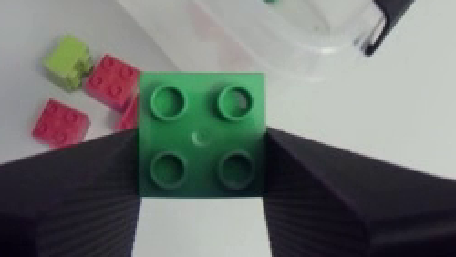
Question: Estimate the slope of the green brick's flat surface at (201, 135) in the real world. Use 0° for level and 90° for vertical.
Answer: 23°

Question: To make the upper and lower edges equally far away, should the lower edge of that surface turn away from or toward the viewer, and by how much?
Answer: Turn it 7° toward the viewer

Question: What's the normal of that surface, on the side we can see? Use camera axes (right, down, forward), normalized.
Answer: [0.05, 0.10, -0.99]

